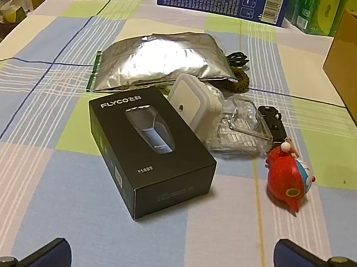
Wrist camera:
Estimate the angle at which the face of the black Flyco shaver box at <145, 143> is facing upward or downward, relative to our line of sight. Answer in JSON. {"direction": "up", "degrees": 45}
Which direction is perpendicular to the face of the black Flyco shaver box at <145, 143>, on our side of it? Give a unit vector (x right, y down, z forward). x=0.13, y=-0.73, z=-0.67
